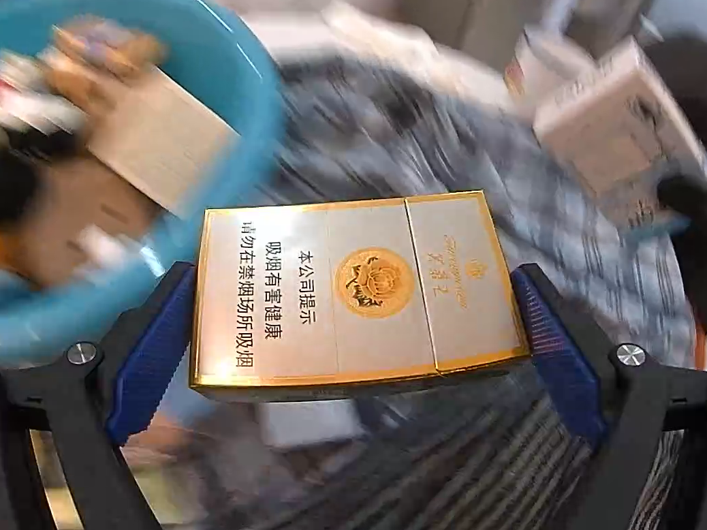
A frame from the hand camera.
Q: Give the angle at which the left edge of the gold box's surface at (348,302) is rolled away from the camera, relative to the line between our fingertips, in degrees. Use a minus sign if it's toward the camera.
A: 0
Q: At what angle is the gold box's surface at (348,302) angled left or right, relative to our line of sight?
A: 0°
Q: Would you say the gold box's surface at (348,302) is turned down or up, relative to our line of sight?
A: up
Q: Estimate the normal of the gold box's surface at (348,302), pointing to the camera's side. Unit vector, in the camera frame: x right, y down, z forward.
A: [0.01, -0.39, -0.92]
